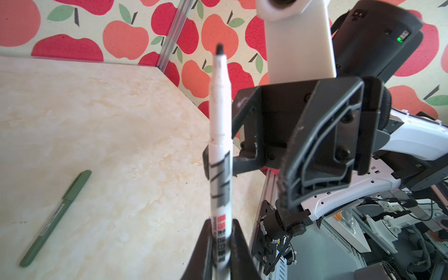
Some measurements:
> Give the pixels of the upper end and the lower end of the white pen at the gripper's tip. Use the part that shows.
(220, 43) and (221, 279)
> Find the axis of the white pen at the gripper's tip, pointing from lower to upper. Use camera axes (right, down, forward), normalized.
x=0.00, y=-0.95, z=-0.30
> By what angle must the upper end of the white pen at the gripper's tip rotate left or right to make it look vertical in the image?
0°
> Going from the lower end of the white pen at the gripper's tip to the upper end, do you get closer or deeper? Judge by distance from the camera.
closer
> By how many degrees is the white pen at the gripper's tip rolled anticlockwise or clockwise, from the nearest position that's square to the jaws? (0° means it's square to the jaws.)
0°
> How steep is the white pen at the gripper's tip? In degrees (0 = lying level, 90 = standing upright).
51°
